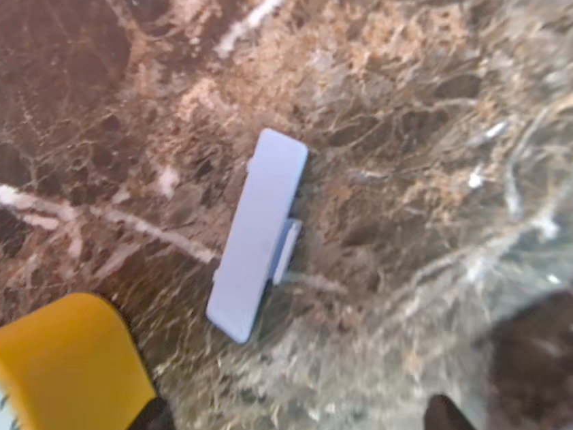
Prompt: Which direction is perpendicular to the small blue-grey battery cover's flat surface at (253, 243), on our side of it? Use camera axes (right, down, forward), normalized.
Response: x=-0.31, y=0.17, z=-0.93

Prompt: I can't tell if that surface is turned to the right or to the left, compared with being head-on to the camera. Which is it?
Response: Left

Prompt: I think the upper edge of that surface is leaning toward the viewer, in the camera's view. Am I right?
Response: Yes

